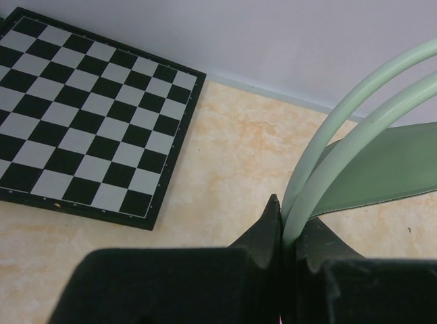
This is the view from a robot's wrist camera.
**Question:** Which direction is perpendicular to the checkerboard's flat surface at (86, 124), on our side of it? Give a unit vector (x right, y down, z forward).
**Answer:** (0.18, -0.44, -0.88)

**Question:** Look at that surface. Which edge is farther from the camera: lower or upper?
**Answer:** Upper

